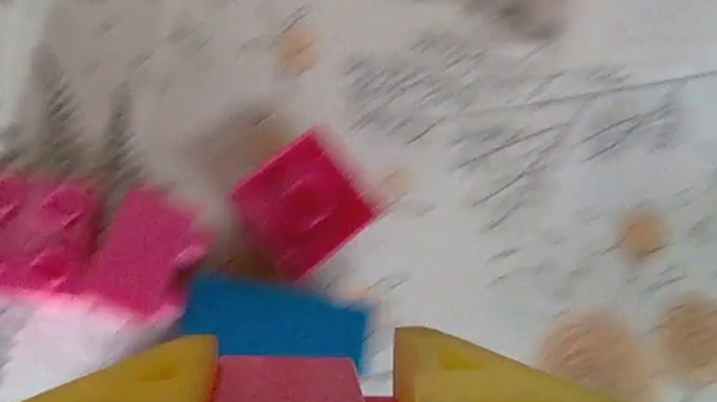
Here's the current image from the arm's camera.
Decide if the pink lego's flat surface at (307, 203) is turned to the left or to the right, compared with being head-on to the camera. Right
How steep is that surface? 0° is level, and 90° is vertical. 2°
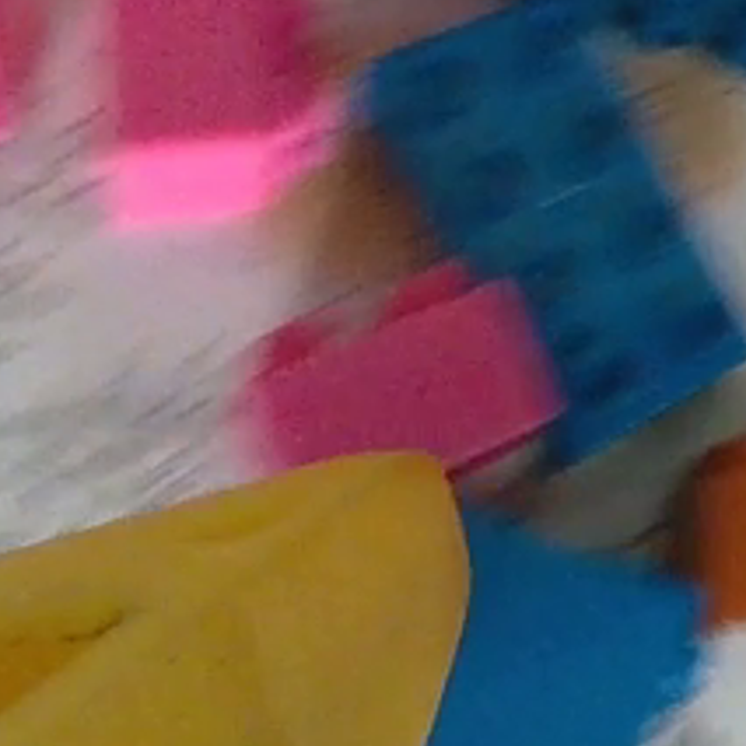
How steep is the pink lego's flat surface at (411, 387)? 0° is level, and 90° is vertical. 1°
